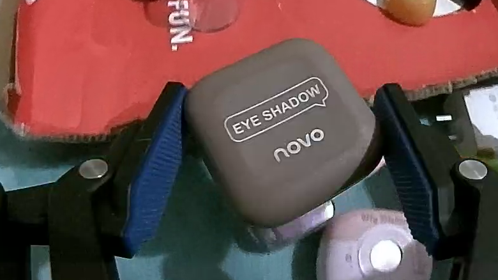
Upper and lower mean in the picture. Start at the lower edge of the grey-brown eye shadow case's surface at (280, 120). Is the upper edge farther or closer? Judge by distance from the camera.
farther
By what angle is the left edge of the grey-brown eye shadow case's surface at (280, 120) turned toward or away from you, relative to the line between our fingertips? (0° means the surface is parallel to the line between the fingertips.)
toward by 3°
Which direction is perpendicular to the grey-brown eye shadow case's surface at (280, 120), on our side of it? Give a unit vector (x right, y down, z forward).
(-0.01, -0.27, -0.96)
